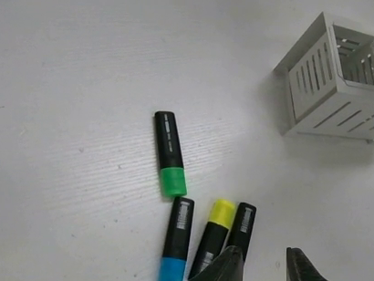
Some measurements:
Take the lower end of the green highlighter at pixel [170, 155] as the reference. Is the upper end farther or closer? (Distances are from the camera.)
farther

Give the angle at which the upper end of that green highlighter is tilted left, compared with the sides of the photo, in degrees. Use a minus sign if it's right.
6

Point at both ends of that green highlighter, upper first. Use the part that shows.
[165, 111] and [174, 197]

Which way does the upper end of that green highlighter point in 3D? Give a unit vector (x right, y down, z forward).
[-0.09, -0.92, 0.37]

